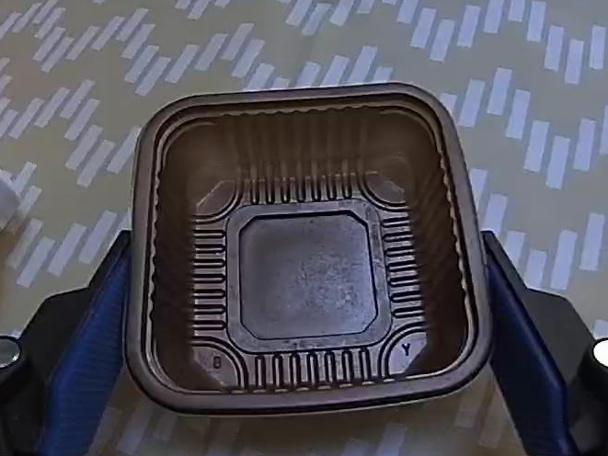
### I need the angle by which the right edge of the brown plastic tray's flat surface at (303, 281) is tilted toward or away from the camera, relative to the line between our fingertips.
2° toward.

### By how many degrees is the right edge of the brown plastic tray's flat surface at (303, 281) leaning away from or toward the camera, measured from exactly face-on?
3° toward.

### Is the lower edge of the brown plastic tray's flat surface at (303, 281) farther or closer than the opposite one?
Closer.

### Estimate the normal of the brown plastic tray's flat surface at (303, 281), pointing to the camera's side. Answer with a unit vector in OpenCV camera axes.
[-0.04, -0.38, -0.92]

